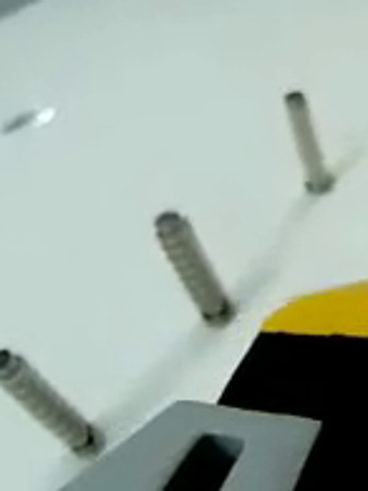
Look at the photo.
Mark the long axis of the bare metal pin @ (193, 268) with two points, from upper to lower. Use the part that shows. (165, 212) and (224, 322)
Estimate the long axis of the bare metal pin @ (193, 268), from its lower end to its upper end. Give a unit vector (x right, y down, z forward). (-0.35, -0.72, -0.60)
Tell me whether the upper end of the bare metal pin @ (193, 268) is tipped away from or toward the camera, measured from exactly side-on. Toward the camera
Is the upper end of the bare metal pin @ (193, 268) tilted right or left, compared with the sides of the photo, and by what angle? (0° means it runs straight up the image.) Left by 28°
